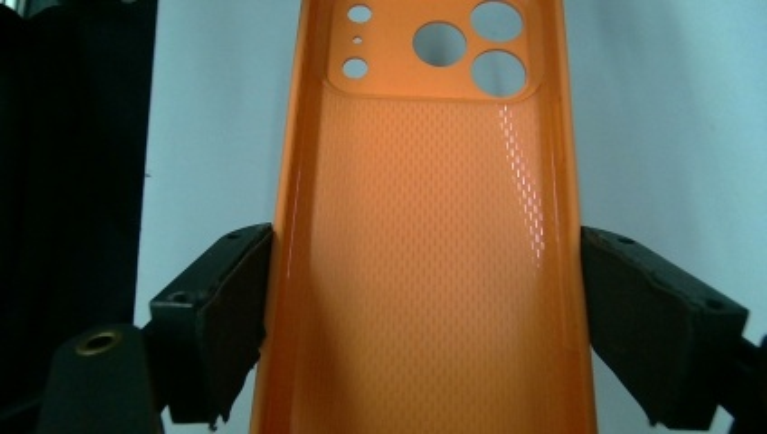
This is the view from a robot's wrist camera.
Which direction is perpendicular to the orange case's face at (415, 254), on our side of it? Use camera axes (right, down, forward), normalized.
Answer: x=-0.02, y=-0.27, z=-0.96
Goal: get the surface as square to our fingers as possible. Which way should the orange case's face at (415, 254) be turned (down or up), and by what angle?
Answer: turn it 34 degrees down
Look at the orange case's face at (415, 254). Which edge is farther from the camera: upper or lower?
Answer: the upper edge
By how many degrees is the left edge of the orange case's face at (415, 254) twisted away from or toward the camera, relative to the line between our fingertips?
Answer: 1 degree away from the camera
